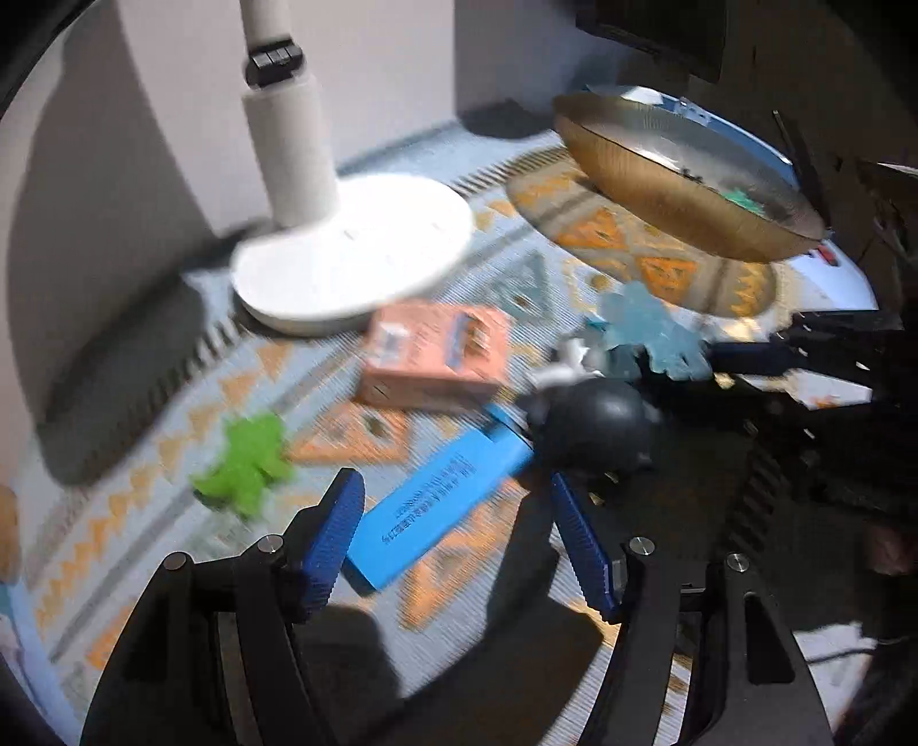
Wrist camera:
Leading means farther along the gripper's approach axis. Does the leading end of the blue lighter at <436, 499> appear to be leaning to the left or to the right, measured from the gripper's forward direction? to the right
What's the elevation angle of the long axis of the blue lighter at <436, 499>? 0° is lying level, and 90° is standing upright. 3°
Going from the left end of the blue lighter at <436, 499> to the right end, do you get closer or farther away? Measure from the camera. farther away
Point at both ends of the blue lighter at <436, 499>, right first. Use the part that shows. <516, 427> and <354, 567>
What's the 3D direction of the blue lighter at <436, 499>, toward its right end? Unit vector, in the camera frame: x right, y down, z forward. x=0.72, y=-0.55, z=0.42
